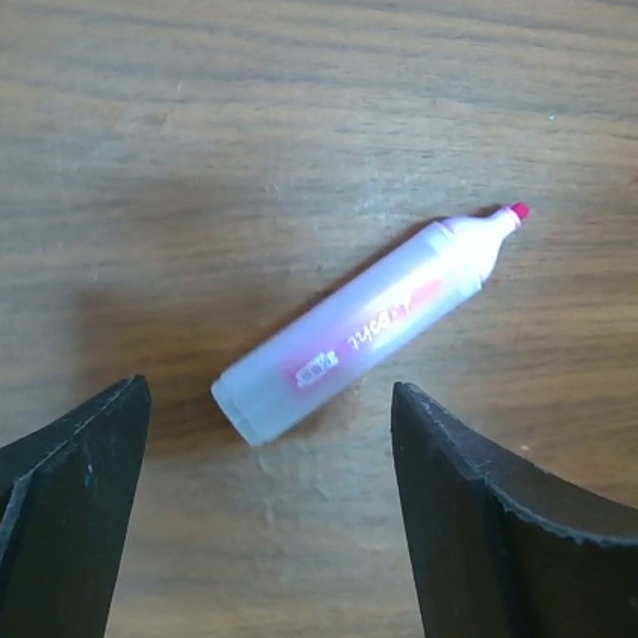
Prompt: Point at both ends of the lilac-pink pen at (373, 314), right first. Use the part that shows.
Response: (523, 199) and (228, 423)

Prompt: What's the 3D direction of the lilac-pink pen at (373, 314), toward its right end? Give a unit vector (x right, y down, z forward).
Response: x=0.80, y=-0.59, z=0.11

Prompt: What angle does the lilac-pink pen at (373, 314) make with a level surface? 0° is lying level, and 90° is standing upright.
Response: 4 degrees.

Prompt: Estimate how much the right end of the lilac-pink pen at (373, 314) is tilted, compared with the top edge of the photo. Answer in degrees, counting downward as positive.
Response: -37

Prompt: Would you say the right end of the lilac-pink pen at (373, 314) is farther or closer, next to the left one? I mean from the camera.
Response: Farther.

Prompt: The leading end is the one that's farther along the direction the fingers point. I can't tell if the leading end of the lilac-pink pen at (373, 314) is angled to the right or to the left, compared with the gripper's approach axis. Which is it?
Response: Right.

